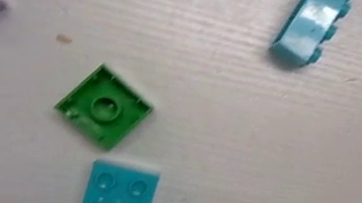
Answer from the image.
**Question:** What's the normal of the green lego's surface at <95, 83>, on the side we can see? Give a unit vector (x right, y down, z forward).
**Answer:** x=0.06, y=0.03, z=-1.00

